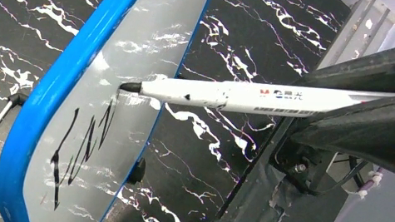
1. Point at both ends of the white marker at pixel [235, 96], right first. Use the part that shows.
[390, 108] and [120, 86]
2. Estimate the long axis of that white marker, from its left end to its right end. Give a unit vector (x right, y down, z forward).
x=0.93, y=0.12, z=0.36
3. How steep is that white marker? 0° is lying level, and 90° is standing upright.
13 degrees
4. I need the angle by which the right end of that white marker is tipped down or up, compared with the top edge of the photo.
Down by 5 degrees
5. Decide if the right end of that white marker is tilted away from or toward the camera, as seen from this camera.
Away from the camera
